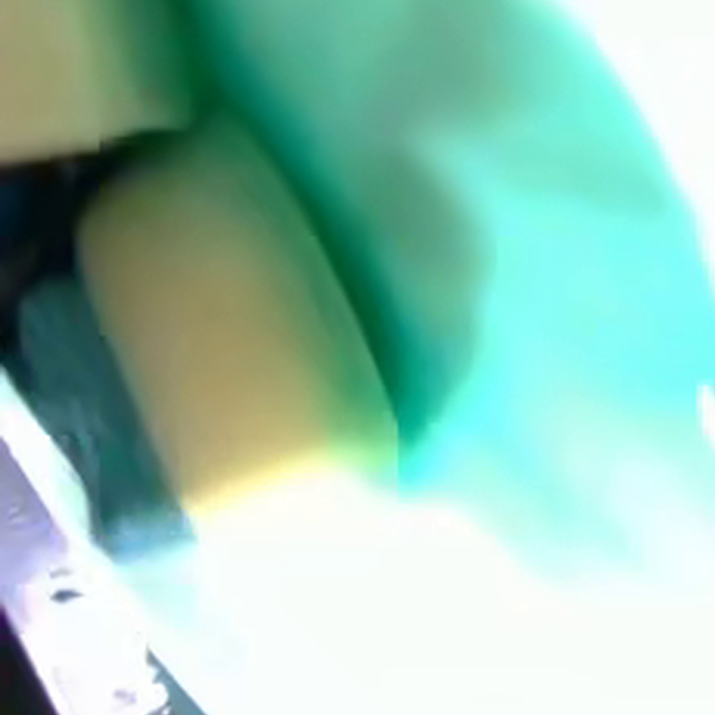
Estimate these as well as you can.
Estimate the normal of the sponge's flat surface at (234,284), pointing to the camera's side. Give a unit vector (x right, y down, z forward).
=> (-0.05, 0.04, -1.00)
